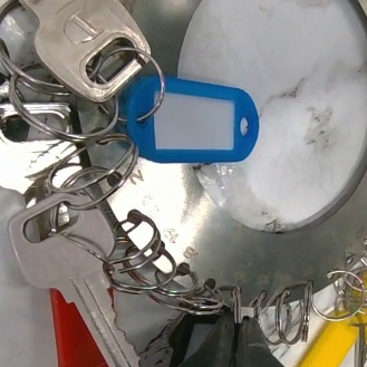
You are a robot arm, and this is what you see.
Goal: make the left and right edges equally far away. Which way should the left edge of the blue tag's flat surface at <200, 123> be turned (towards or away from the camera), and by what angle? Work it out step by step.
Normal (right, down, forward): x=0.58, y=0.06, z=-0.81
Result: turn it 38 degrees away from the camera

